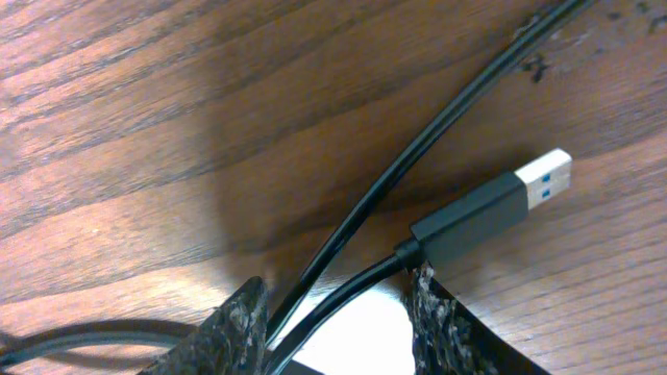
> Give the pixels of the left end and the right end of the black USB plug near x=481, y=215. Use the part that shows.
x=401, y=261 and x=574, y=161
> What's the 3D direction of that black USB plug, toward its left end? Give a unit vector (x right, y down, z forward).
(-0.84, 0.53, 0.13)
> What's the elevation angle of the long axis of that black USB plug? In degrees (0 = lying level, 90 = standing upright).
3°
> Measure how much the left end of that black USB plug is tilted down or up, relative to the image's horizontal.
30° down
